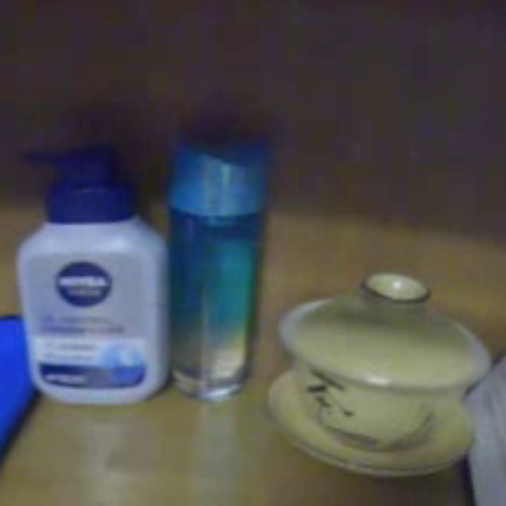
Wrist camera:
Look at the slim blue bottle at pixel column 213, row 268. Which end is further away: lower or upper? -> lower
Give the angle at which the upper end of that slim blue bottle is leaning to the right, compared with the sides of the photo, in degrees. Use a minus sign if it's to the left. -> 2
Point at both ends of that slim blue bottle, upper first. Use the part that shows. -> column 219, row 141 and column 209, row 399
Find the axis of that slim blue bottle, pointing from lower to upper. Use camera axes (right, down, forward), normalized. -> [0.06, -0.90, -0.44]
